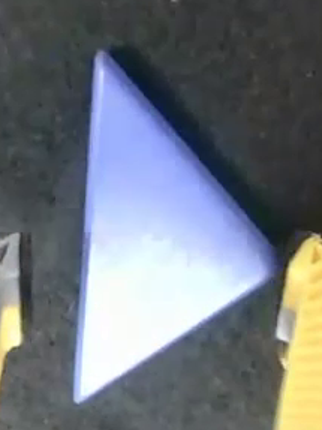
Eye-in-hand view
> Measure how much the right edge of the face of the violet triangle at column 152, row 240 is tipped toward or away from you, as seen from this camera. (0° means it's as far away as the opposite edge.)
0°
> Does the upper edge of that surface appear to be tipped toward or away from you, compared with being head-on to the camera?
Toward
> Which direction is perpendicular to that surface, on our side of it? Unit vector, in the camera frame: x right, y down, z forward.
(0.01, 0.38, -0.93)
